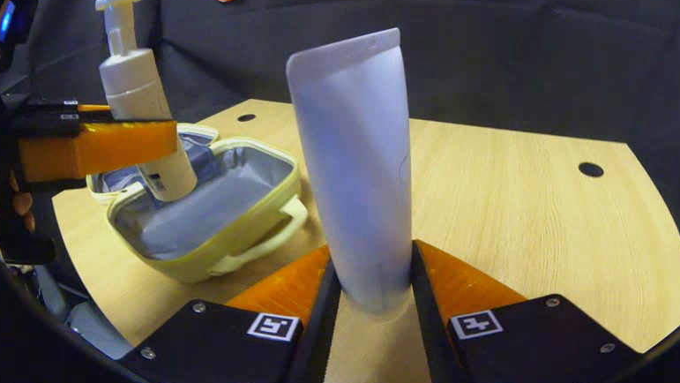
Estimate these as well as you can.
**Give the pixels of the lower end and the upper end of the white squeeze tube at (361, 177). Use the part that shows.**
(385, 319) and (341, 32)

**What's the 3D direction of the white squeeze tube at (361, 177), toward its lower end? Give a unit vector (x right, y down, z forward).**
(0.15, 0.84, 0.53)

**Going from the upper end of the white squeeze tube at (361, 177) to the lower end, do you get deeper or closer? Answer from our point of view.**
deeper

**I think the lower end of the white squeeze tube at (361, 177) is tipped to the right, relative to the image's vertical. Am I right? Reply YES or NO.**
YES

